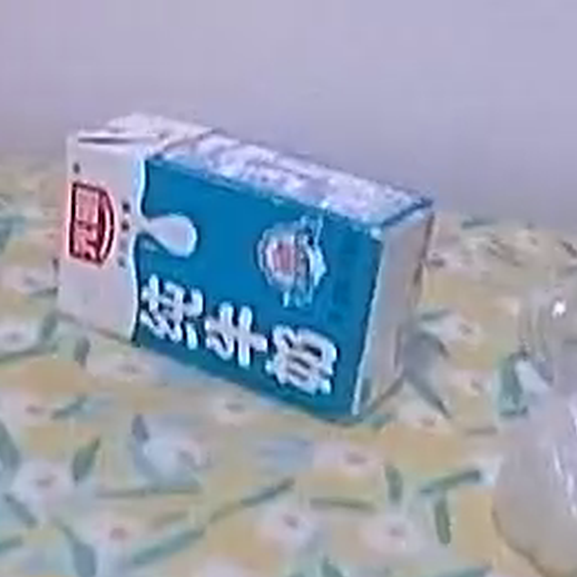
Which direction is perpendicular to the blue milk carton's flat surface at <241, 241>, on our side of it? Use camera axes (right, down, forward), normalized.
[-0.47, 0.28, -0.84]
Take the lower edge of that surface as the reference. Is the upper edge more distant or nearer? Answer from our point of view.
nearer
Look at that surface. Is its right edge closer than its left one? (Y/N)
Y
